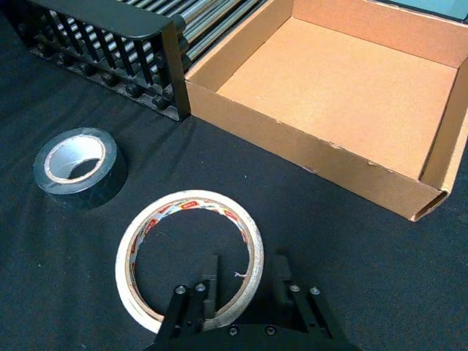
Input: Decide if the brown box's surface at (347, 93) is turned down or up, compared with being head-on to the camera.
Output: Up
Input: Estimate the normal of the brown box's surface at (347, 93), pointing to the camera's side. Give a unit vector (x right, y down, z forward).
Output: x=-0.02, y=-0.55, z=-0.83
